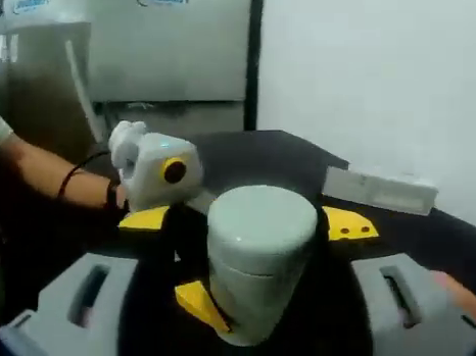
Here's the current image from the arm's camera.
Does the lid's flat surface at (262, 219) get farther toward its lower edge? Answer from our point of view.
no
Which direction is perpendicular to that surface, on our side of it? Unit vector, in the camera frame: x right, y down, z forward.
(0.05, -0.82, -0.57)
